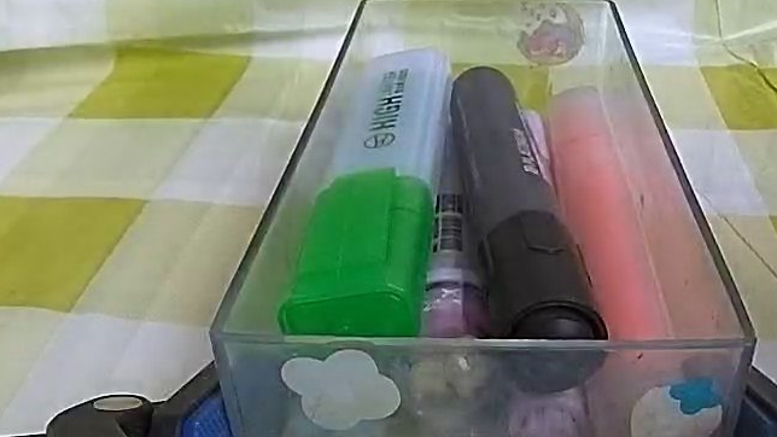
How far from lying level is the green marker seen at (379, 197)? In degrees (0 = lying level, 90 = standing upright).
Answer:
1 deg
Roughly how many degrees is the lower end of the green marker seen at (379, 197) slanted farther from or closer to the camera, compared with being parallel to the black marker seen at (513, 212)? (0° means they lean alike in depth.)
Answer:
farther by 4 deg
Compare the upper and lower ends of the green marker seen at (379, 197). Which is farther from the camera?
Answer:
upper
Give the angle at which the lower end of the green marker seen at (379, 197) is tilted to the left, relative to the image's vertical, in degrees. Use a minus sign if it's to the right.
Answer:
14
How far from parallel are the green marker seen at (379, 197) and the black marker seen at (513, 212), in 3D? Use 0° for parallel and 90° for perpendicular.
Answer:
8 deg
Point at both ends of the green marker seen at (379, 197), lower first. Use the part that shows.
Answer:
(343, 350) and (417, 44)
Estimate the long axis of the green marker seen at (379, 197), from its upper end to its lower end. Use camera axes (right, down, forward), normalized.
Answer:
(-0.11, 0.52, -0.85)
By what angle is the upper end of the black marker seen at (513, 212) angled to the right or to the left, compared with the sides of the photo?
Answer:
left by 16 deg
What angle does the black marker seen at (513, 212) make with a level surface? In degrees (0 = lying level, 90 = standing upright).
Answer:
2 deg
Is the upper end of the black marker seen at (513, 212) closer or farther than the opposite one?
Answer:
farther
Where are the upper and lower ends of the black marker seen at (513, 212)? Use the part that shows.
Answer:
(472, 69) and (554, 355)
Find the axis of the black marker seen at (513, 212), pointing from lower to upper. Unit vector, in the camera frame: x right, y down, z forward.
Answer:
(-0.01, -0.47, 0.88)
